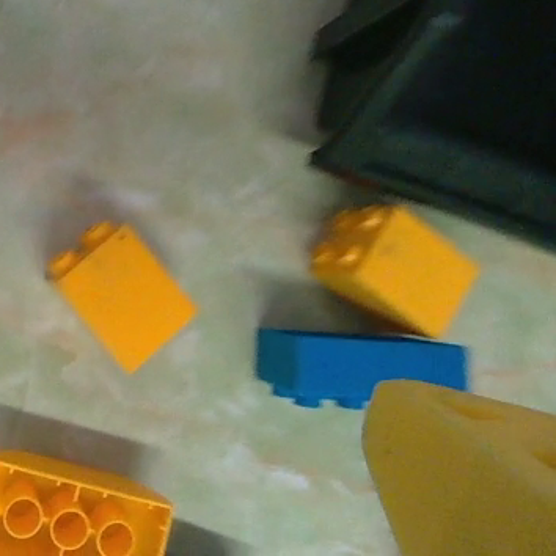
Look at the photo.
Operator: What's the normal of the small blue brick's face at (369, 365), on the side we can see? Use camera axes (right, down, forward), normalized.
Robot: [0.46, -0.01, -0.89]
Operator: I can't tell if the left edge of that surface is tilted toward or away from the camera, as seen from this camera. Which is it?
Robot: toward
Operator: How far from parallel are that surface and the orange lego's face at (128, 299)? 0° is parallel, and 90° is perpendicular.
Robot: 3°
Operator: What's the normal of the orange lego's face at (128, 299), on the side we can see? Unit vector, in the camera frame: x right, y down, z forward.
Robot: [0.44, 0.03, -0.90]
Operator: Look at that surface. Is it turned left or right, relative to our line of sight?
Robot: right
